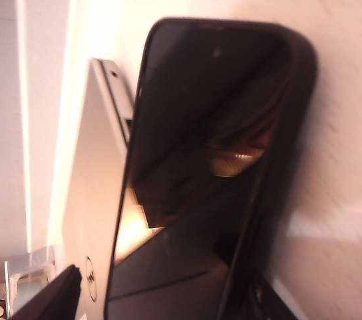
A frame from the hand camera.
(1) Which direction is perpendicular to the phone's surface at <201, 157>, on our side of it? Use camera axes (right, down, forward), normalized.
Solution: x=-0.81, y=0.06, z=-0.58
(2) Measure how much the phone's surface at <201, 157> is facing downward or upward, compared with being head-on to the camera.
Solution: 5 deg down
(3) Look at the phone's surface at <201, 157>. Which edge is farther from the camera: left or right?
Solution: left
